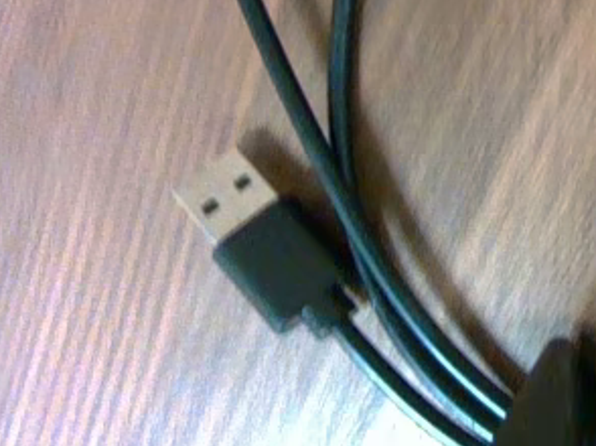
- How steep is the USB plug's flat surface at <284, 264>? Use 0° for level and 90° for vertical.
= 21°.
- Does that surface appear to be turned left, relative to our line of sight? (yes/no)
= Yes.
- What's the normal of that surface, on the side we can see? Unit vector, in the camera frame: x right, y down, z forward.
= [-0.33, -0.04, -0.94]
